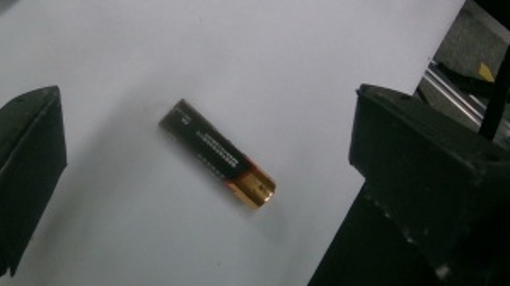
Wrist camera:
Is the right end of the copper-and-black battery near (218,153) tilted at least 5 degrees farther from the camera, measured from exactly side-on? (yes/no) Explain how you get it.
Ends: right (267,200); left (171,109)
Axis, left to right (right, down, forward): (0.69, 0.67, 0.29)
Result: Yes
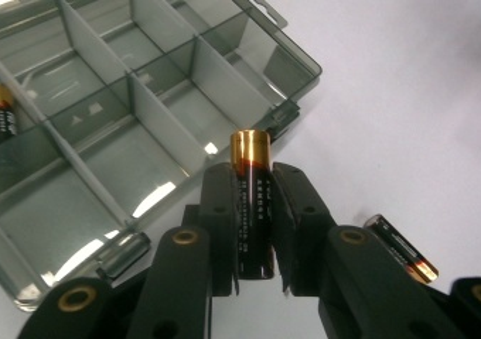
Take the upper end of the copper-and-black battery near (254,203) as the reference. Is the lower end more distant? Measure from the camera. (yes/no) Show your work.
Ends: lower (255,279); upper (252,130)
Axis, upper to lower (right, down, forward): (0.01, 0.97, -0.26)
Result: No
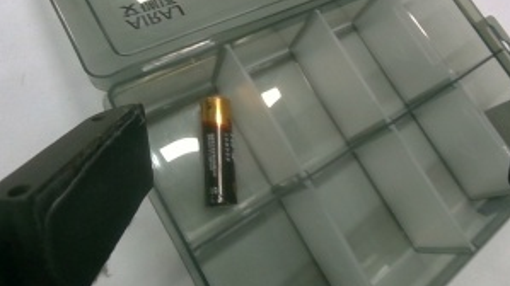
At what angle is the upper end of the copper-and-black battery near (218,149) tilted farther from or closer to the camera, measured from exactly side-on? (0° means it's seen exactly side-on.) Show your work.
Ends: upper (215,96); lower (221,205)
Axis, lower to upper (right, down, forward): (-0.09, -0.99, 0.14)
Result: Farther by 8 degrees
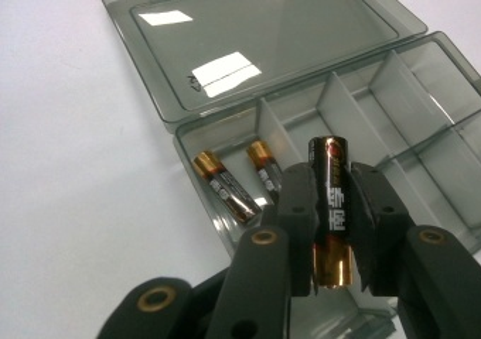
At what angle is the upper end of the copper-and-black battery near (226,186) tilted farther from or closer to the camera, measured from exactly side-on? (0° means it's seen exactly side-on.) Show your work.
Ends: upper (198,154); lower (252,218)
Axis, lower to upper (right, down, forward): (-0.63, -0.75, 0.20)
Result: Farther by 11 degrees
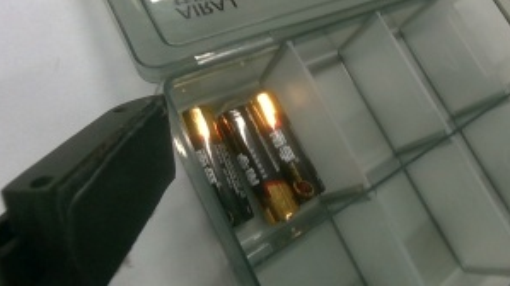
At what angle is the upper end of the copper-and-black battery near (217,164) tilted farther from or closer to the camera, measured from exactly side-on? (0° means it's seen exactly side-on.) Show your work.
Ends: upper (192,108); lower (244,221)
Axis, lower to upper (right, down, forward): (-0.44, -0.90, 0.02)
Result: Farther by 1 degree
